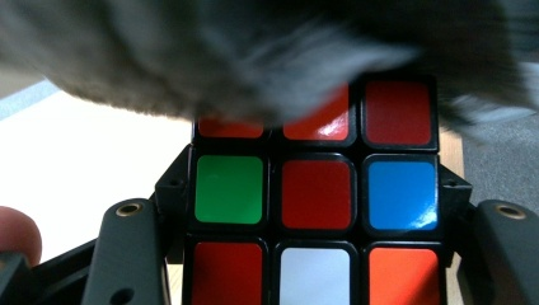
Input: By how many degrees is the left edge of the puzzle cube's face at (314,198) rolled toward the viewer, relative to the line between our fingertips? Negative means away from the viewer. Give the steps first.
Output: Normal (right, down, forward): [-0.05, -0.18, -0.98]
Line between the fingertips: [1.00, 0.01, 0.00]
Result: -3
